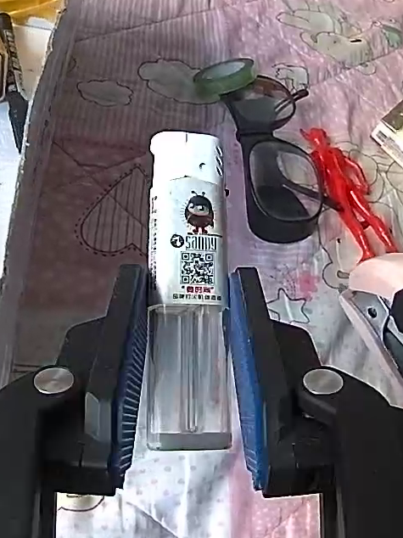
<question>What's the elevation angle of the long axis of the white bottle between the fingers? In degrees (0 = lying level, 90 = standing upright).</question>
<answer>14°</answer>
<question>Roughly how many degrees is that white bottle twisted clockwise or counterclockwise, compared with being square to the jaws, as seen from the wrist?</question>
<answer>CCW by 1°</answer>
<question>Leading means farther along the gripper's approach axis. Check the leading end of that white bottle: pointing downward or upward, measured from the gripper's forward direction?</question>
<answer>up</answer>
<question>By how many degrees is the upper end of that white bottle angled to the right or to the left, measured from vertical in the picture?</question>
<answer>left by 1°</answer>
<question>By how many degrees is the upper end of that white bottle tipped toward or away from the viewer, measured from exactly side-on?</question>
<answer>away by 11°</answer>
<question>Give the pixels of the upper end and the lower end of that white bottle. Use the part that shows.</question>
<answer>(185, 131) and (190, 449)</answer>
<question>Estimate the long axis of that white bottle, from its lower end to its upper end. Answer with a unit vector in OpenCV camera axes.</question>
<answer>[-0.02, -0.98, 0.21]</answer>
